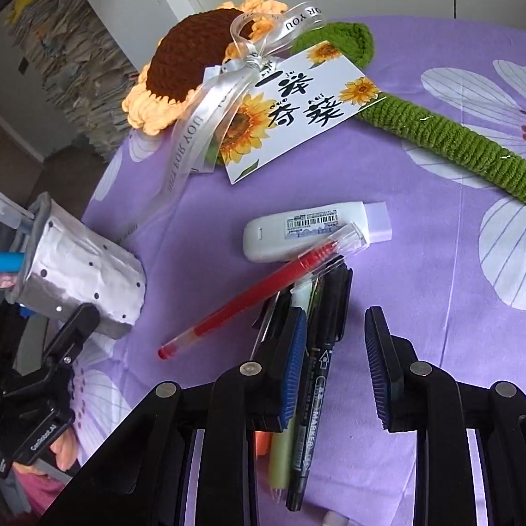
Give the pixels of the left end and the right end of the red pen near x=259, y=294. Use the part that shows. x=158, y=354 and x=361, y=231
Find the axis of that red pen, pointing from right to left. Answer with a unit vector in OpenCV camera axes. x=-0.79, y=0.50, z=0.35
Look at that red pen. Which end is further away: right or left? The left end.
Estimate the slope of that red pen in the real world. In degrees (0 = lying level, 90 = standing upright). 7°.
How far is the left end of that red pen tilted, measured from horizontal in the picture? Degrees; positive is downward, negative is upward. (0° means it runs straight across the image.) 31
